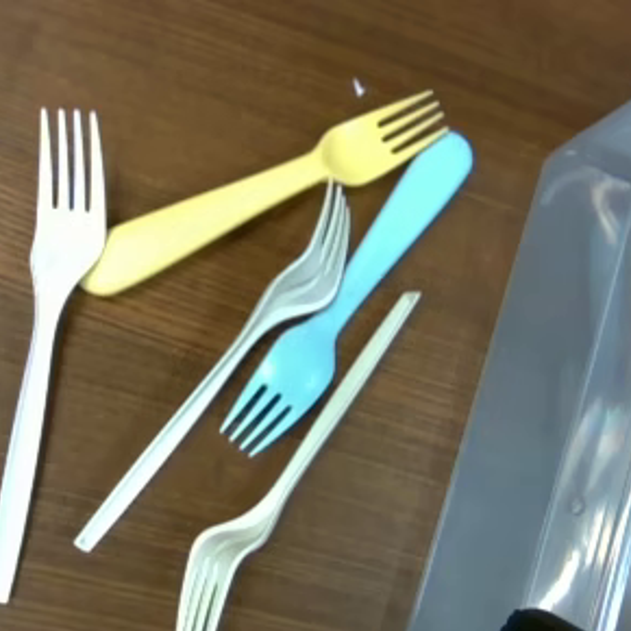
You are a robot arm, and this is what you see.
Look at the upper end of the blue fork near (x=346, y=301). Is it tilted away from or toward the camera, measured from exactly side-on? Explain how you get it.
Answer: Ends: upper (x=462, y=136); lower (x=242, y=449)
Axis, lower to upper (right, down, forward): (0.52, -0.74, 0.42)
Result: Away
